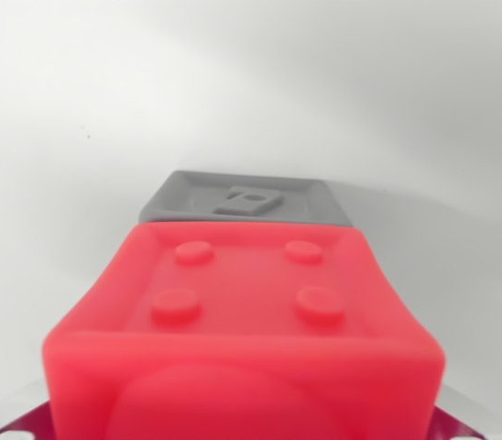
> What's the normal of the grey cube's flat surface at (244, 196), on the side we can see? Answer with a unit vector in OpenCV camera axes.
[0.11, -0.95, -0.28]
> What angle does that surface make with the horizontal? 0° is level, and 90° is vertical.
90 degrees.
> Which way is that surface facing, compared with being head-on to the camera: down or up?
Up.
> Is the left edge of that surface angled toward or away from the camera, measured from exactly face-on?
Toward.
